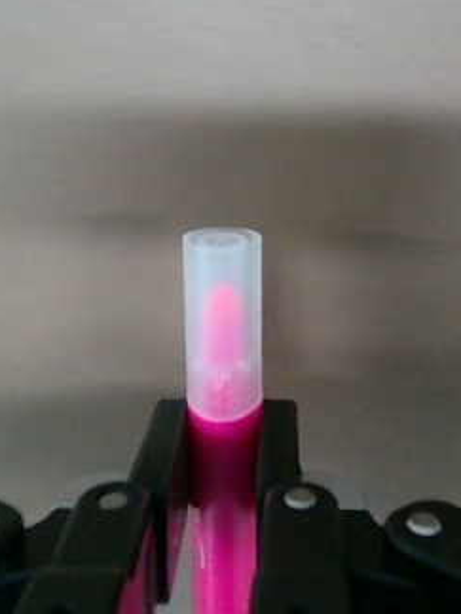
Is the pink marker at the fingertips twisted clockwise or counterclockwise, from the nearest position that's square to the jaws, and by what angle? 2 degrees clockwise
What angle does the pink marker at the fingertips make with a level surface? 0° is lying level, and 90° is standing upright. 9 degrees
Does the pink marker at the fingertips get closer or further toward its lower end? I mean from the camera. further
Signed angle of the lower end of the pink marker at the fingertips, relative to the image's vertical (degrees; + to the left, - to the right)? 0
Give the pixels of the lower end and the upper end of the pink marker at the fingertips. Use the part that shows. (223, 613) and (226, 230)
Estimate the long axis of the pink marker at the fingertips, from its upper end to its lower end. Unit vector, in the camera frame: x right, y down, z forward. (0.00, 0.96, 0.28)
